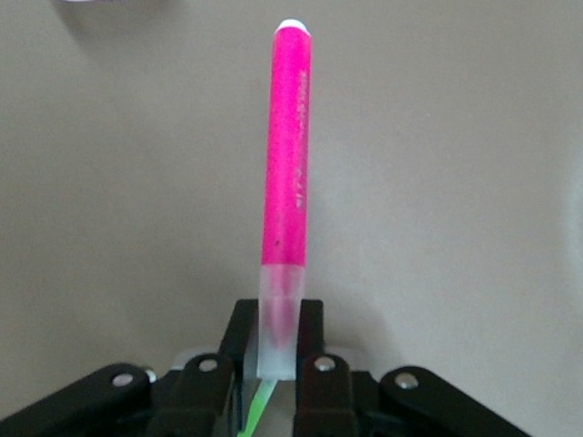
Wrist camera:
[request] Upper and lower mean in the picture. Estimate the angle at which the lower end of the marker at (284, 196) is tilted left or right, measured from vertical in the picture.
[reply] Left by 2 degrees
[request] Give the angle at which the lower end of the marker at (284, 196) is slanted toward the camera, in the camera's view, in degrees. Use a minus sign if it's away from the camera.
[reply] 6
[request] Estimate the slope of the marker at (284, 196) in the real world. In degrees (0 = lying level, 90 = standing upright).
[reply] 26 degrees
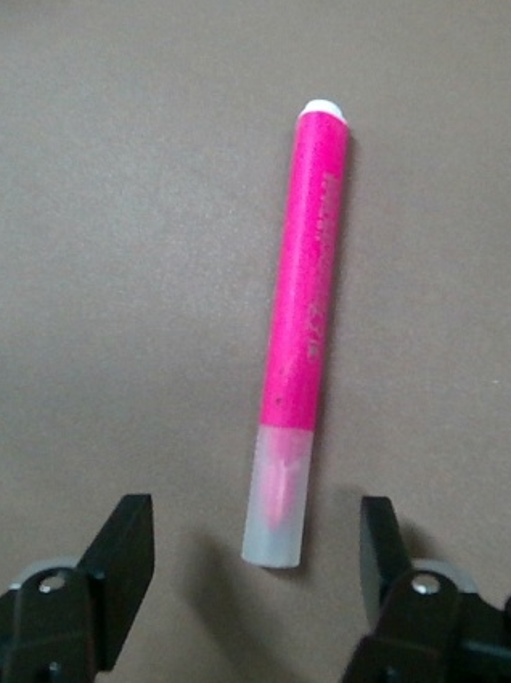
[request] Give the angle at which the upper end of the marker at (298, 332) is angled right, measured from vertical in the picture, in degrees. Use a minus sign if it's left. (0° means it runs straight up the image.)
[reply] 8
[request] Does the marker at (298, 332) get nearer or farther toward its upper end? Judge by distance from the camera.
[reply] Farther
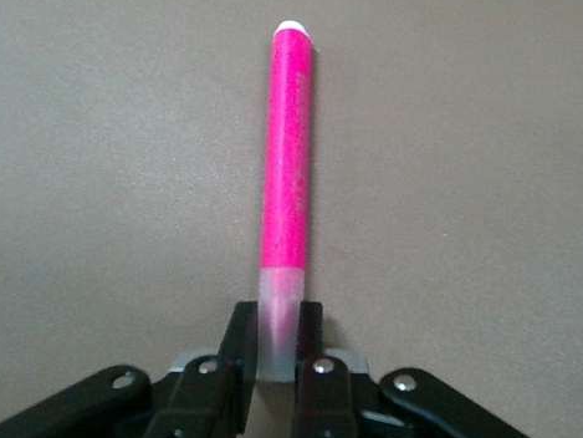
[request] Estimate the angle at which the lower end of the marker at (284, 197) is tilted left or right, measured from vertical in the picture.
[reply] Left by 2 degrees
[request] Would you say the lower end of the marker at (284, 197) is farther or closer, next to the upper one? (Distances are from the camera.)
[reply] Closer
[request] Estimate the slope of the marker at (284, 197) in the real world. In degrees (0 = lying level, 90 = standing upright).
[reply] 3 degrees
